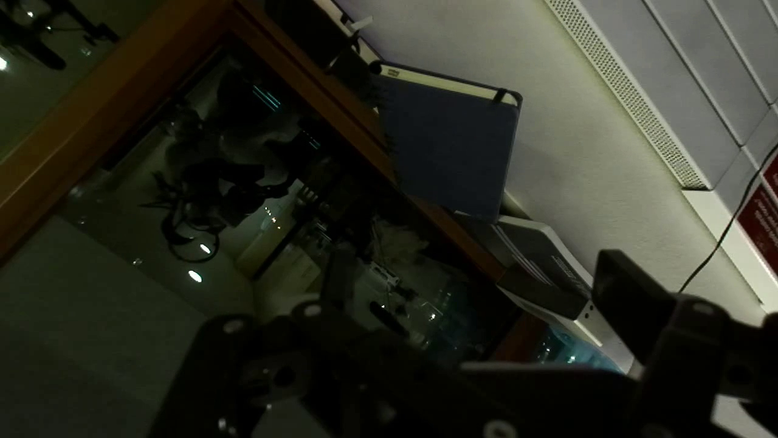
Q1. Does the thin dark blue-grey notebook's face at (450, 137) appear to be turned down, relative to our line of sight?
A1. yes

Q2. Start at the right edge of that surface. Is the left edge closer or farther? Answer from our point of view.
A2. farther

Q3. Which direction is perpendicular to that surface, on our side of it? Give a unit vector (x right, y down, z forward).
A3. (-0.49, 0.78, -0.39)

